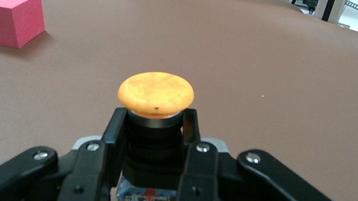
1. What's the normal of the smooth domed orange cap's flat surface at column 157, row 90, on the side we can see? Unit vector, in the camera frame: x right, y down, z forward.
x=0.07, y=-0.83, z=-0.55
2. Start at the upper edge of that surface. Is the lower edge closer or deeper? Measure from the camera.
closer
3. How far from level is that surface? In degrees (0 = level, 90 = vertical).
7 degrees
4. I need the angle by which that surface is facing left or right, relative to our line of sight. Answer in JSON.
{"direction": "right", "degrees": 4}
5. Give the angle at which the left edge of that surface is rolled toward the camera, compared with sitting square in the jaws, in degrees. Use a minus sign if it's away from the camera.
5
